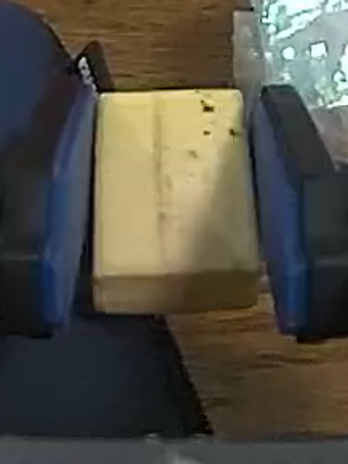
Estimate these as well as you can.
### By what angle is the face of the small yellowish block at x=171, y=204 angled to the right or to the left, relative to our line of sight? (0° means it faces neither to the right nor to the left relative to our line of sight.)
0°

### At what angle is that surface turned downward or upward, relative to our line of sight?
Up by 29°

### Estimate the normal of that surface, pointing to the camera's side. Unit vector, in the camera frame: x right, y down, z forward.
(0.00, -0.46, -0.89)

